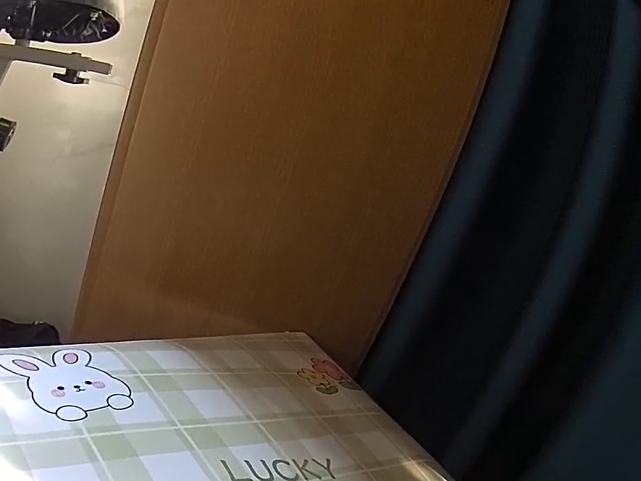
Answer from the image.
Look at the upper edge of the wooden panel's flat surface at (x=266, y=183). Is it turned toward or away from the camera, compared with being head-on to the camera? toward
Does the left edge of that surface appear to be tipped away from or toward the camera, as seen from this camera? toward
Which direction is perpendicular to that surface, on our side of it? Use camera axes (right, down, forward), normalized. [0.25, 0.29, -0.92]
